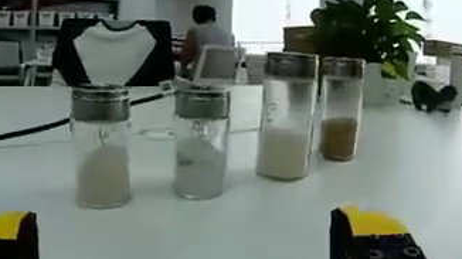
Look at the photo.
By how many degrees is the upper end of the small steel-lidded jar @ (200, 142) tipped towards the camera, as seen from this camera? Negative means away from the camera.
15
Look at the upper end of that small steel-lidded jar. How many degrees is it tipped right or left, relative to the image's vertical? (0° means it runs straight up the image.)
right by 2°
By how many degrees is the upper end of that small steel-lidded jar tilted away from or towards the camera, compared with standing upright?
away from the camera by 2°
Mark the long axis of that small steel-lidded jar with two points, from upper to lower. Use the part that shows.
(202, 85) and (198, 198)
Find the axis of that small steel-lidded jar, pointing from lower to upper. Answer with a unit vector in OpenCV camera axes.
(0.05, -0.98, -0.21)
